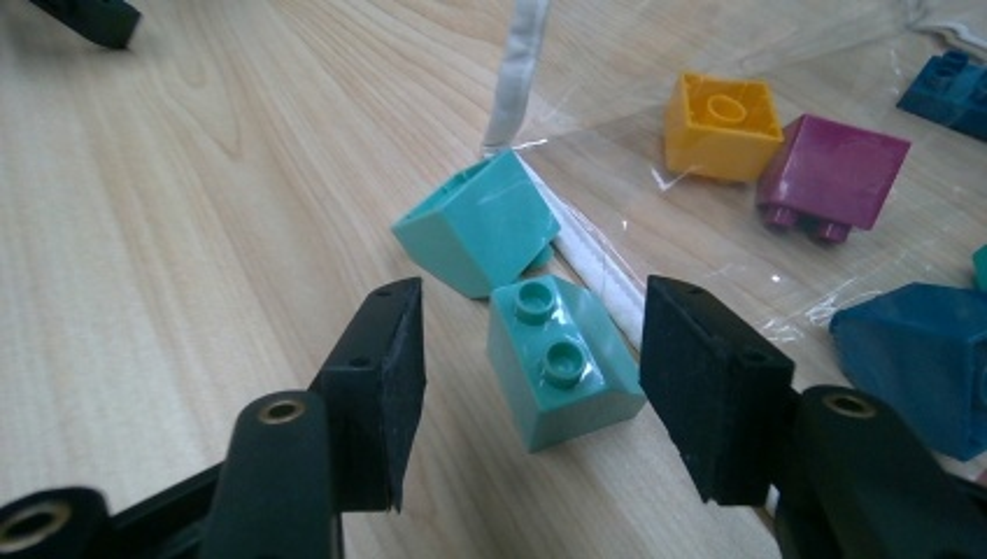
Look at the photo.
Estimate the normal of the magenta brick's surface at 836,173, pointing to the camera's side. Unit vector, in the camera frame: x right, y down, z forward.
[-0.24, 0.13, -0.96]
